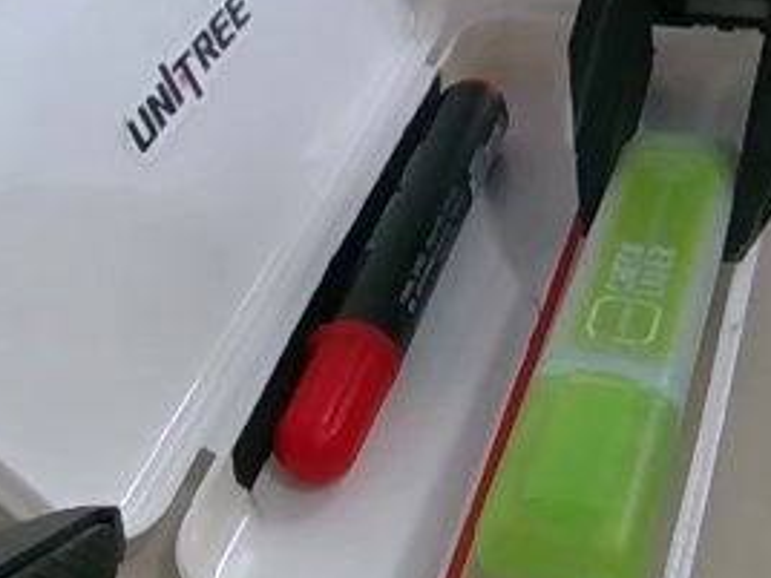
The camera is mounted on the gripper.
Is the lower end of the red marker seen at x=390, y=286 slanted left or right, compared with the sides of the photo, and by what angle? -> 25° left
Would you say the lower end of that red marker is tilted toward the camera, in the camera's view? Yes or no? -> yes
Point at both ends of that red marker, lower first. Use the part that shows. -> x=300, y=480 and x=484, y=83
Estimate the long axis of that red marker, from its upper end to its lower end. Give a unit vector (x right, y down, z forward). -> [-0.32, 0.69, -0.65]
